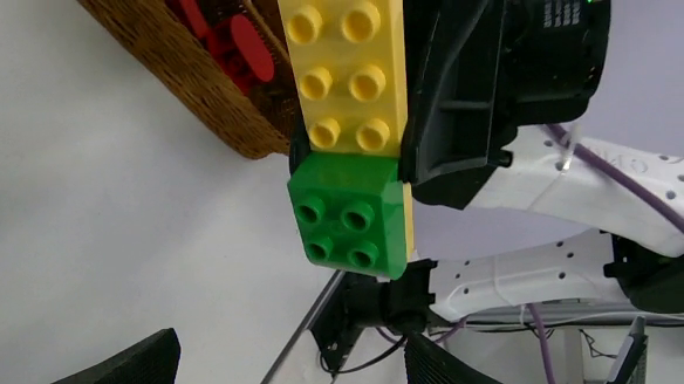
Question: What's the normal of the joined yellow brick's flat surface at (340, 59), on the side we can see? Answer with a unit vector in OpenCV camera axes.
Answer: [-0.30, 0.55, -0.78]

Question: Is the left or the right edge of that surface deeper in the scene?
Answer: left

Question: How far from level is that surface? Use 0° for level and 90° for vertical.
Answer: 89°

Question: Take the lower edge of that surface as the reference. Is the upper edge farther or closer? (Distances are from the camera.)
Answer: closer

